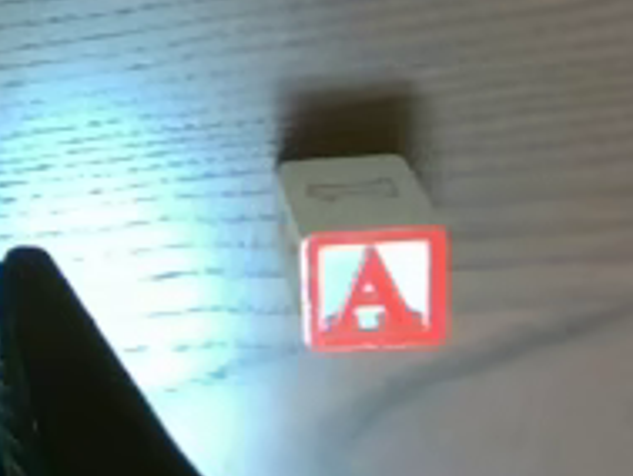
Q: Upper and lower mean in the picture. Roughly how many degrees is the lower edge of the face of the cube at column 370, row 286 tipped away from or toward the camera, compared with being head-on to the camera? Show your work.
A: Normal (right, down, forward): x=0.18, y=0.55, z=-0.82
Result: Away by 36 degrees.
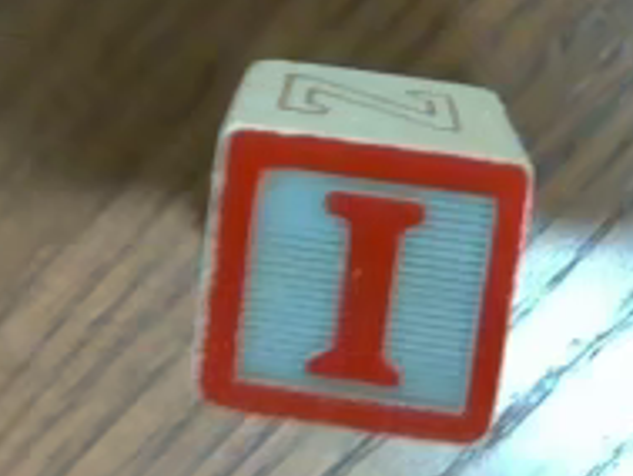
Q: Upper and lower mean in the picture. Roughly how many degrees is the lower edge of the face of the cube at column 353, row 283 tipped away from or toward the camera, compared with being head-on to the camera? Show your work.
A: Normal (right, down, forward): x=-0.03, y=0.35, z=-0.94
Result: Away by 23 degrees.
